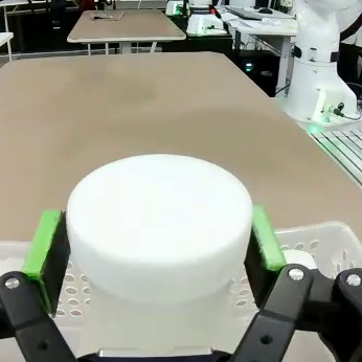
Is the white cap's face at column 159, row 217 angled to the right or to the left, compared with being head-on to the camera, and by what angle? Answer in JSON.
{"direction": "none", "degrees": 0}
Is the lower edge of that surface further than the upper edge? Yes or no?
No.
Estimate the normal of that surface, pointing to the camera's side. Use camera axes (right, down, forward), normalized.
(0.03, -0.82, -0.57)
